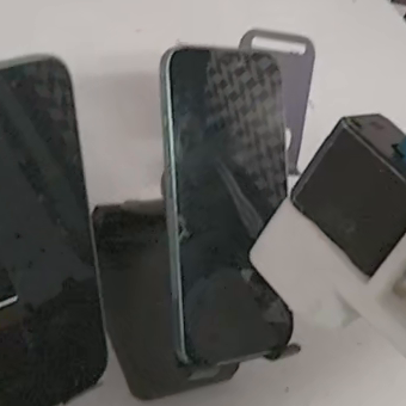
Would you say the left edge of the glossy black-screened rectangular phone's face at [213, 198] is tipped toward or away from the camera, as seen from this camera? toward
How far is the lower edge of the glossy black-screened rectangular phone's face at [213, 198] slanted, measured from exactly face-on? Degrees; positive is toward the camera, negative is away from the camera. -5
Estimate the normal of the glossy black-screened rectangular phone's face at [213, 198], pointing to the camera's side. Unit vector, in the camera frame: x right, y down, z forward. x=0.54, y=0.08, z=-0.84
